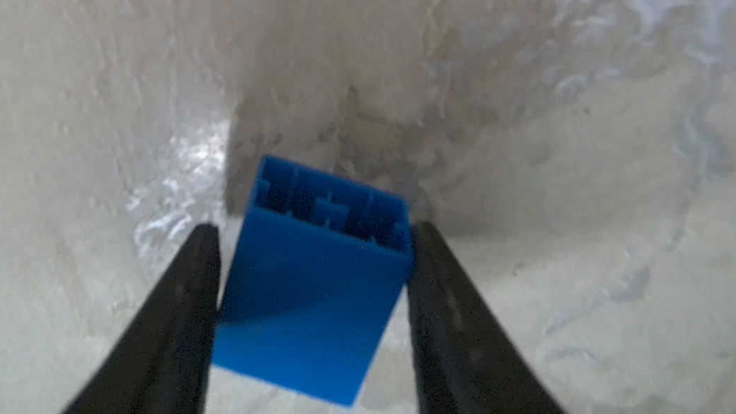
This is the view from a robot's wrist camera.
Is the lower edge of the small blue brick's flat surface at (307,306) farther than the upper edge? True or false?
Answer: true
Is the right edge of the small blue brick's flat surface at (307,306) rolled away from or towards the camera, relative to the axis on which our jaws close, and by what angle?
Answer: 5 degrees towards
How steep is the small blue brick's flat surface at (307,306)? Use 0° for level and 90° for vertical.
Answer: 7 degrees
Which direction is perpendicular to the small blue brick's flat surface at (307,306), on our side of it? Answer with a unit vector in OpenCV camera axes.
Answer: x=0.03, y=0.56, z=-0.83
